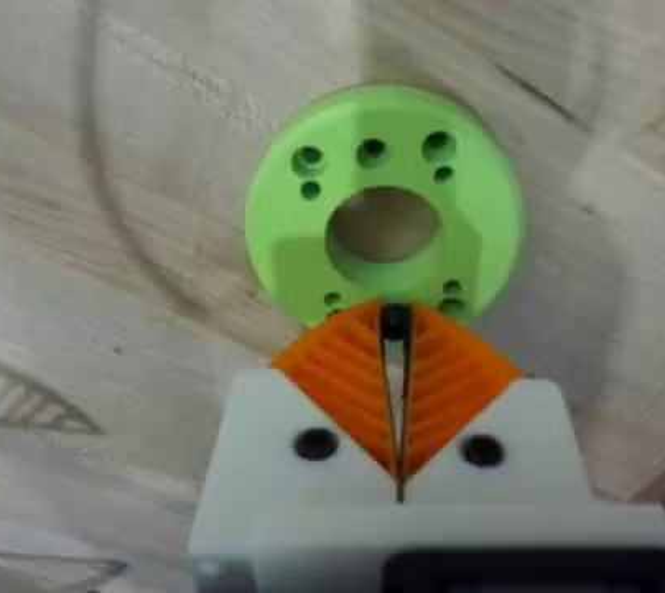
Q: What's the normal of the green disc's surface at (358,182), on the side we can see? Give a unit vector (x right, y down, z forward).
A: x=-0.07, y=0.55, z=-0.84
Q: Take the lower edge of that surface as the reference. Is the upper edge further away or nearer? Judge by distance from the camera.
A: nearer
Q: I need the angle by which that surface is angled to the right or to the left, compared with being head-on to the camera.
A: 2° left
